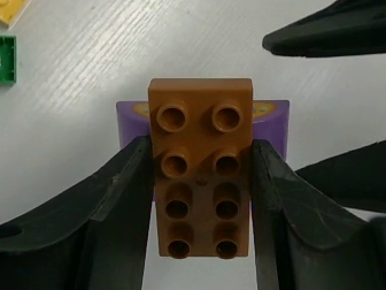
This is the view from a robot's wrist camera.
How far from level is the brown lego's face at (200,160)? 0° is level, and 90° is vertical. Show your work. Normal (right, down, forward): x=-0.06, y=0.44, z=-0.90
Up: x=0.37, y=0.05, z=-0.93
Result: 34°.
